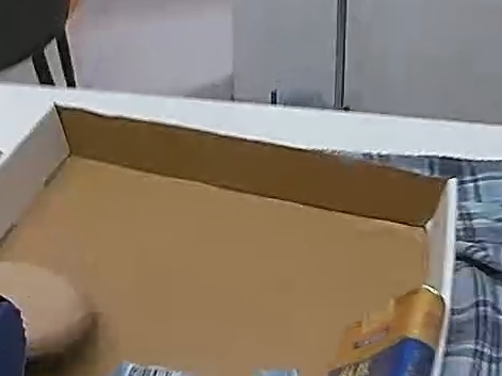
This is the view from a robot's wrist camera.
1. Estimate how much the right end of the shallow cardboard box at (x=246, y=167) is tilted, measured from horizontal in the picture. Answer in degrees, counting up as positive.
-11
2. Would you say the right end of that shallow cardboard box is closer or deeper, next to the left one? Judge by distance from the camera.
closer
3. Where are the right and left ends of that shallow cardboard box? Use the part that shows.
(x=440, y=204) and (x=53, y=127)
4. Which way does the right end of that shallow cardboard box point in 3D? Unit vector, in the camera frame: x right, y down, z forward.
(0.95, 0.20, -0.23)
